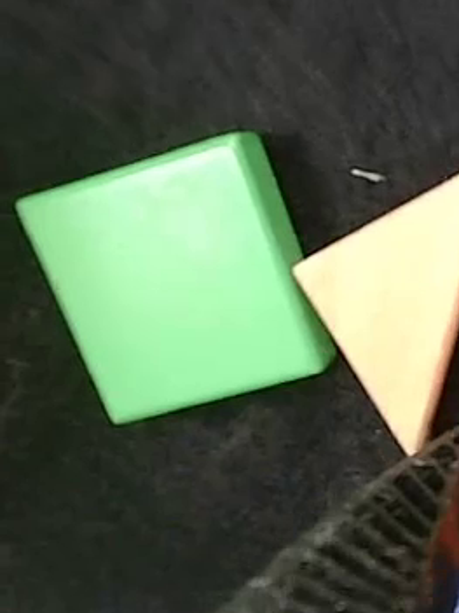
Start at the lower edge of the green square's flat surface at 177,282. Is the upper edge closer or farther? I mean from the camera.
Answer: Closer
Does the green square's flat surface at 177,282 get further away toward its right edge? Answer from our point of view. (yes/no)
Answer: No
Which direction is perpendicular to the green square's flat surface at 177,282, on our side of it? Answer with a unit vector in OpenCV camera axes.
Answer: [-0.41, 0.27, -0.87]
